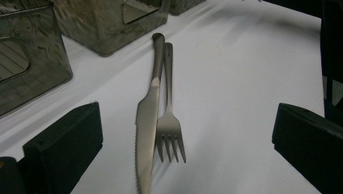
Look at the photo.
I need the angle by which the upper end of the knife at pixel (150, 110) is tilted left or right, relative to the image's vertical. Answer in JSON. {"direction": "right", "degrees": 9}
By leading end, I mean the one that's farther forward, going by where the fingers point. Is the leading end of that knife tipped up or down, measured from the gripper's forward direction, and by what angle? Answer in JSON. {"direction": "up", "degrees": 31}
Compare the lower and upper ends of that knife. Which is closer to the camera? lower
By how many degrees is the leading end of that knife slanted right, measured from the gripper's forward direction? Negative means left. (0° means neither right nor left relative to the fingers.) 3
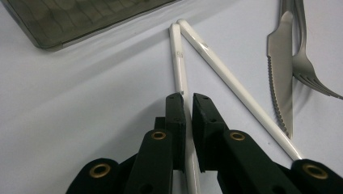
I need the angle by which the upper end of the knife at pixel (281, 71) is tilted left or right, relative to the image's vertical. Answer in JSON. {"direction": "right", "degrees": 1}
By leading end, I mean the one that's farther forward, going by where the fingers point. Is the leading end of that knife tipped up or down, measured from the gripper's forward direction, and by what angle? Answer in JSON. {"direction": "up", "degrees": 44}
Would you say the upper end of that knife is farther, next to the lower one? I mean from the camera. yes
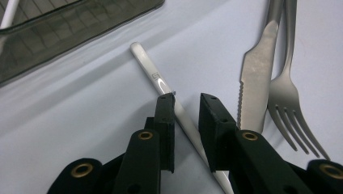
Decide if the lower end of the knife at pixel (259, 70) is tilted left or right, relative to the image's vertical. left
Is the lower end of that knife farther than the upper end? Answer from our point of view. no
